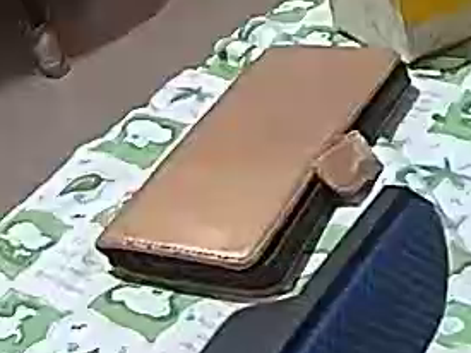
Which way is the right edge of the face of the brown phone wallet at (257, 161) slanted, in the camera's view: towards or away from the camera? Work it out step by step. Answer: Normal (right, down, forward): x=-0.28, y=-0.82, z=-0.50
Result: towards
